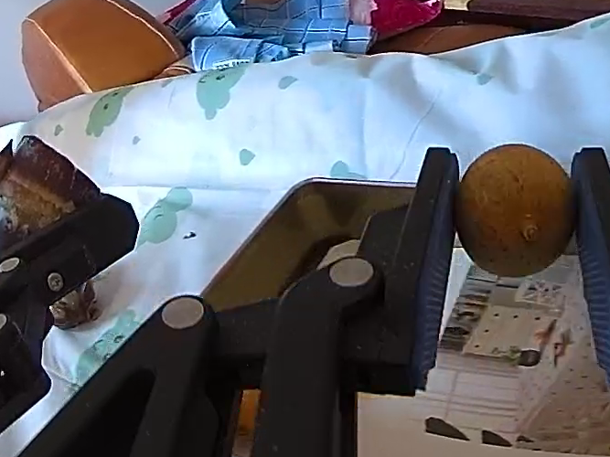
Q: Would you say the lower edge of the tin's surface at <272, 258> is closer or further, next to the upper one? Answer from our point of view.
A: Further
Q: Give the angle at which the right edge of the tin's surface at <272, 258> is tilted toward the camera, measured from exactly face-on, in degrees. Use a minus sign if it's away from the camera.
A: -50
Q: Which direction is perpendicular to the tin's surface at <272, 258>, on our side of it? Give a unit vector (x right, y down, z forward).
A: (0.79, 0.12, -0.60)
